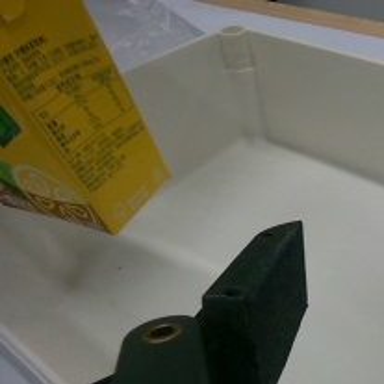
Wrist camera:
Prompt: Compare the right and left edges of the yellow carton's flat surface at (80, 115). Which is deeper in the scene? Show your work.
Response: Normal (right, down, forward): x=0.68, y=0.16, z=-0.71
Result: right

